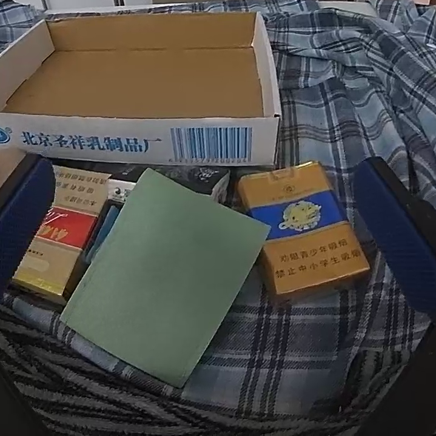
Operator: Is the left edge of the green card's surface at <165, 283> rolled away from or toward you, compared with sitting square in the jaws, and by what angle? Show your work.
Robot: Normal (right, down, forward): x=-0.05, y=-0.11, z=-0.99
Line between the fingertips: x=1.00, y=-0.01, z=0.05
Result: Away by 5°.
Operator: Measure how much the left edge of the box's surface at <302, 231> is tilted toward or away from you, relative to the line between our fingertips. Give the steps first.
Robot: Normal (right, down, forward): x=-0.09, y=-0.60, z=-0.80
Line between the fingertips: x=1.00, y=-0.01, z=0.05
Result: Away by 7°.
